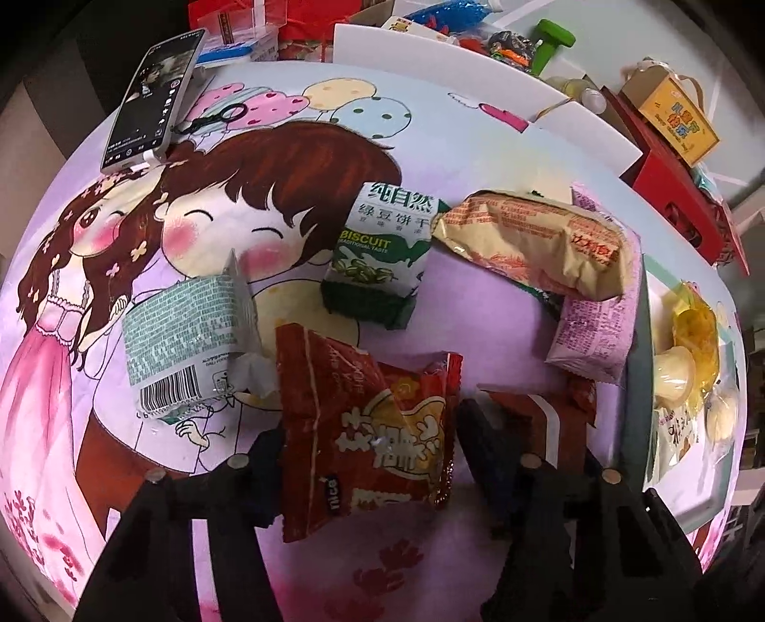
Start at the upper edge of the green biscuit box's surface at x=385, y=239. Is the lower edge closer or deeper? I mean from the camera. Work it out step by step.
Normal (right, down, forward): (0.09, -0.42, -0.90)
Result: closer

